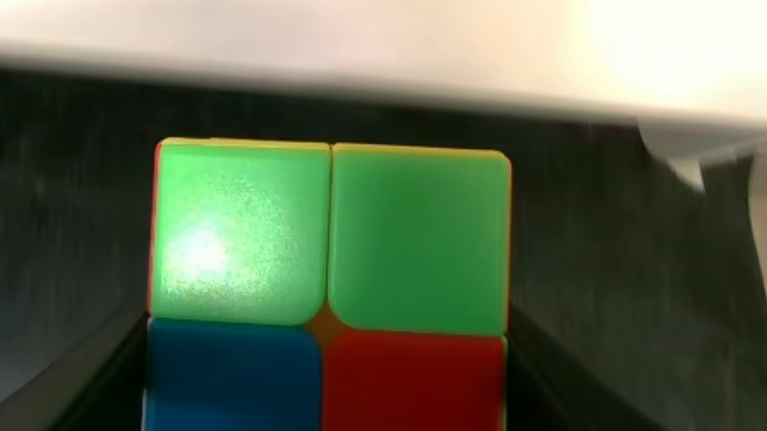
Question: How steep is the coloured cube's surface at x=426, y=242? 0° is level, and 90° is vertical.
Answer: 18 degrees

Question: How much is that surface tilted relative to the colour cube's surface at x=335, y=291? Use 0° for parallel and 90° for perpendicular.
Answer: 1 degree

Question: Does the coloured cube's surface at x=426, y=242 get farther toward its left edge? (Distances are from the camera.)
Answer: Nope

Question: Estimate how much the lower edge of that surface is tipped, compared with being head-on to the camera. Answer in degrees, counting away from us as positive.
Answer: 4

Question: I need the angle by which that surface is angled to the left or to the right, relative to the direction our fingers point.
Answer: 2 degrees left

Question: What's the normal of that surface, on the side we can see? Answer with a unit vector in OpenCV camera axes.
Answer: x=0.08, y=0.03, z=-1.00

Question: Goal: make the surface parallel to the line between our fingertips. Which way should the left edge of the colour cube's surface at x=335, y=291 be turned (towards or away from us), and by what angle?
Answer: Turn it 2 degrees towards us

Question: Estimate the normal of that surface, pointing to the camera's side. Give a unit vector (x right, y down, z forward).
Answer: x=0.06, y=0.05, z=-1.00

